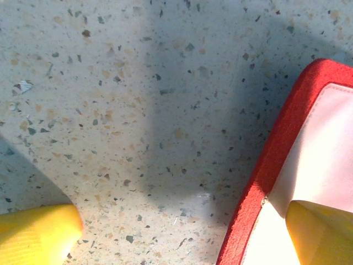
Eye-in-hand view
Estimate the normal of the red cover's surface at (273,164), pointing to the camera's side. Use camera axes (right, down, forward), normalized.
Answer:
(0.16, 0.26, -0.95)
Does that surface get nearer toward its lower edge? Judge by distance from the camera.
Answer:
no
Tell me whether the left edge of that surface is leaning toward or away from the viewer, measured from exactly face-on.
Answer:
toward the viewer
